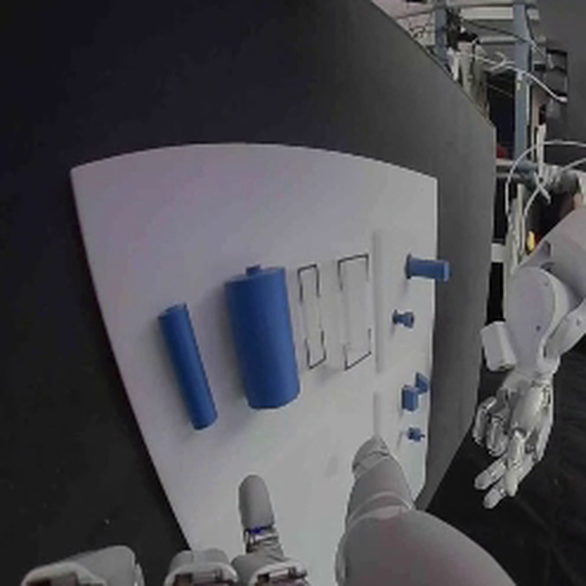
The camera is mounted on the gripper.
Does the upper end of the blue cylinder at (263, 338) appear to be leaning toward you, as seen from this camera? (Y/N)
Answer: Y
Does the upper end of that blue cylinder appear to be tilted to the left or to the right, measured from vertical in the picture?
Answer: To the left
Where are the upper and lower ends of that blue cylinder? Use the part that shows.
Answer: (253, 267) and (274, 408)
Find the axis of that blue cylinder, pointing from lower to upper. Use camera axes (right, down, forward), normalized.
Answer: [-0.13, -0.97, -0.20]
